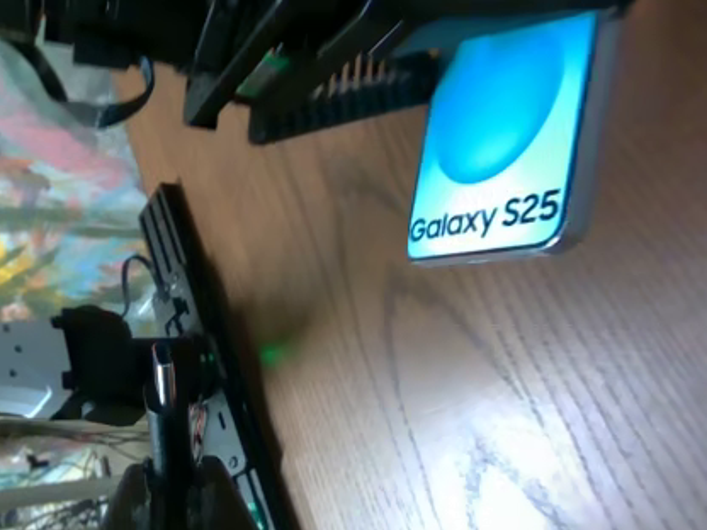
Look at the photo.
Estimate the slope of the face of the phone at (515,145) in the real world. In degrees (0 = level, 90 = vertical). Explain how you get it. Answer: Normal (right, down, forward): [-0.84, -0.19, -0.51]
Up: [-0.65, -0.07, -0.76]
Result: 19 degrees
